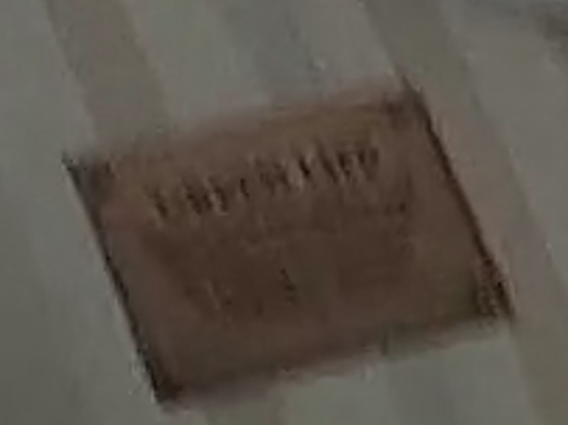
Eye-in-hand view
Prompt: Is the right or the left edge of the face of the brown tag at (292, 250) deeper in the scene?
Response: Right

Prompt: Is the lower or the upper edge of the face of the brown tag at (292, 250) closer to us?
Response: Lower

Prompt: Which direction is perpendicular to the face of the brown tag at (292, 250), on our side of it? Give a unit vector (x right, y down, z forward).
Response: (0.27, -0.45, -0.85)

